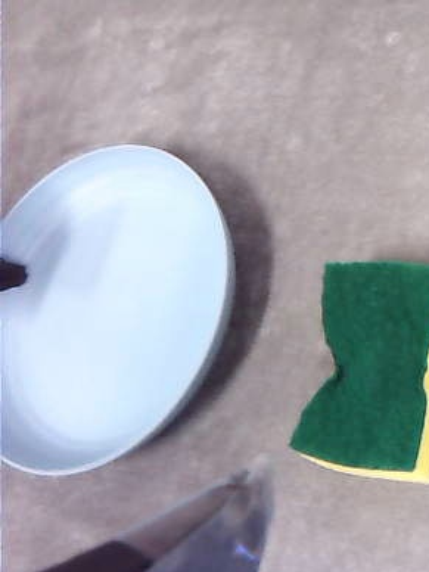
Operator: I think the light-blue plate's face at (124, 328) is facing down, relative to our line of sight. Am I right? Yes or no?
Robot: No.
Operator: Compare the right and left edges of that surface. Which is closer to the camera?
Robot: The right edge.
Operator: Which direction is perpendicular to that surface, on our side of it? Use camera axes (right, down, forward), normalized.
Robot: x=-0.60, y=-0.33, z=-0.73
